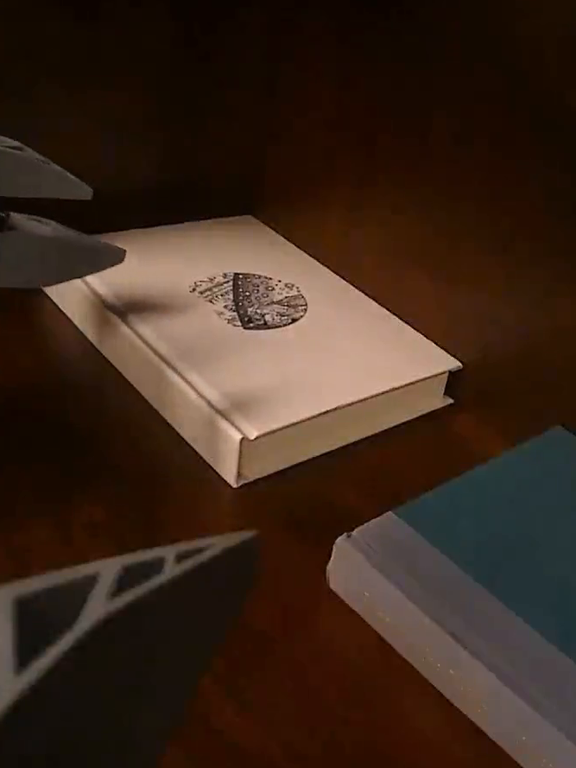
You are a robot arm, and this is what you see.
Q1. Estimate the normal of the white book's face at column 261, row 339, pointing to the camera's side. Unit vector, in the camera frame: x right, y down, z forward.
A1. (0.11, -0.83, -0.55)

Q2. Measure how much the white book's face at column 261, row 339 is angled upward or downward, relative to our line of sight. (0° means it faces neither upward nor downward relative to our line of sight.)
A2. 59° upward

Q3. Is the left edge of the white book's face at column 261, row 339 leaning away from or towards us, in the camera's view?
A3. Towards us

